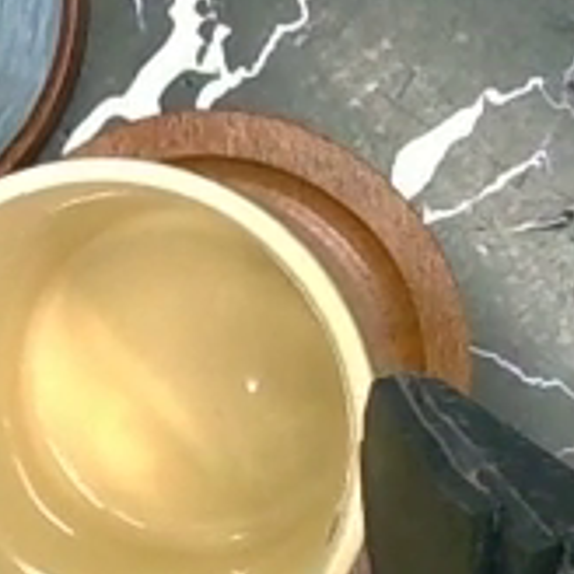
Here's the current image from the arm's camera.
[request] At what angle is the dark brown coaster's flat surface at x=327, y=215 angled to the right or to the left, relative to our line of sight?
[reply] 4 degrees left
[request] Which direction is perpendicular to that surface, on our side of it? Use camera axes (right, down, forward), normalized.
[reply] (-0.10, 0.01, -0.99)
